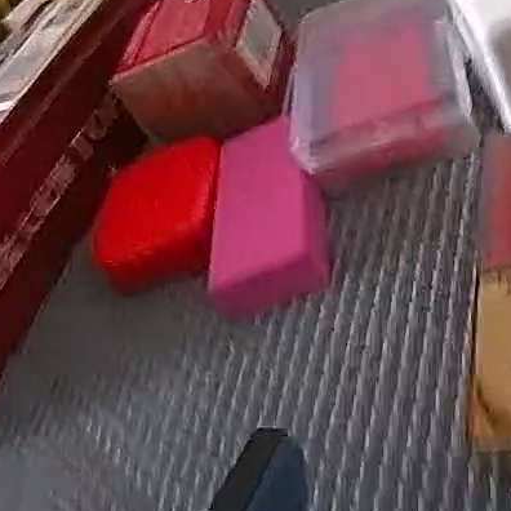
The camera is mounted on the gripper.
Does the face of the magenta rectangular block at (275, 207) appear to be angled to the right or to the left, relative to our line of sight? To the left
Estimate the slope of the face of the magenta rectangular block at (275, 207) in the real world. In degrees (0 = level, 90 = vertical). 6°
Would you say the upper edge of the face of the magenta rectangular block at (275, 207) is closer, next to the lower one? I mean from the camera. No
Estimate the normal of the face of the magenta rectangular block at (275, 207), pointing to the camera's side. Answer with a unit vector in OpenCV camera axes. x=-0.55, y=-0.51, z=-0.66
